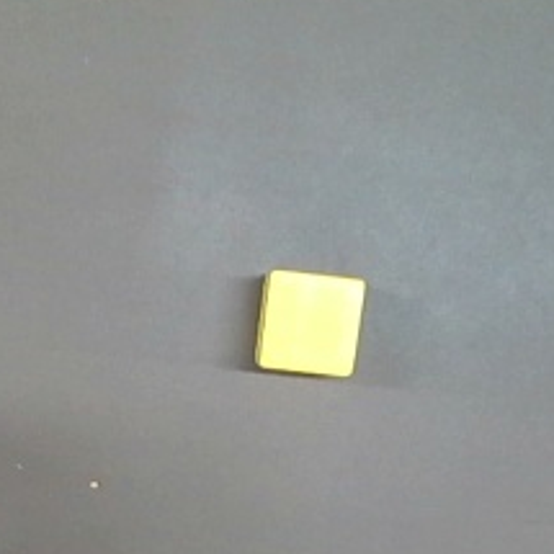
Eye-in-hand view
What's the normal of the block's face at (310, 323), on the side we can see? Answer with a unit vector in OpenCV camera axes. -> (0.02, 0.00, -1.00)
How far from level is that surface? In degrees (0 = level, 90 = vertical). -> 3 deg
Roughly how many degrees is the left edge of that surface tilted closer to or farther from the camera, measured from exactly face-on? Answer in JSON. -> {"direction": "closer", "degrees": 3}
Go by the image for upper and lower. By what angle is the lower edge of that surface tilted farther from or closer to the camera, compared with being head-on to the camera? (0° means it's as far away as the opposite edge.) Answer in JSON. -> {"direction": "farther", "degrees": 2}
